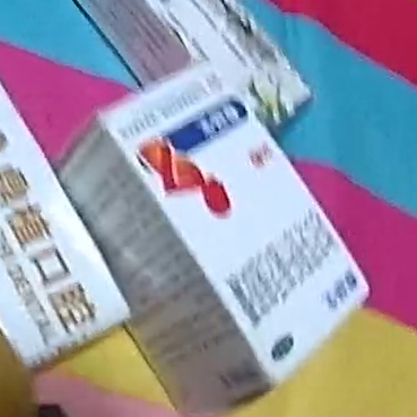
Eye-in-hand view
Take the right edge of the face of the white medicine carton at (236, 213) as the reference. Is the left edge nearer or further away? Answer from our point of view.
Nearer
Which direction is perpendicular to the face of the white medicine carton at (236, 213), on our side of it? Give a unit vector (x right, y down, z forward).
[0.51, -0.40, -0.76]
